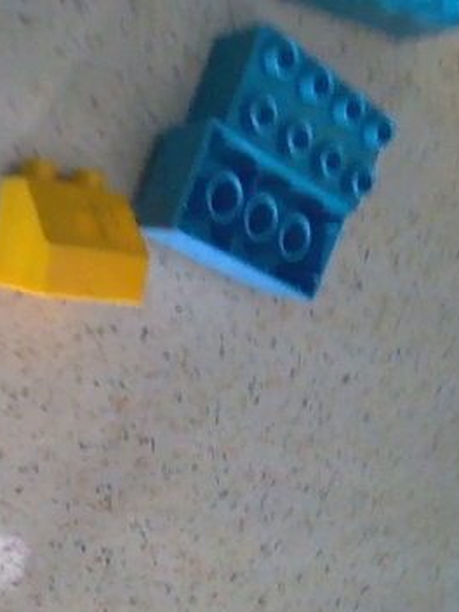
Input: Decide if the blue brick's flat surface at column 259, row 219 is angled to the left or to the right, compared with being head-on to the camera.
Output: right
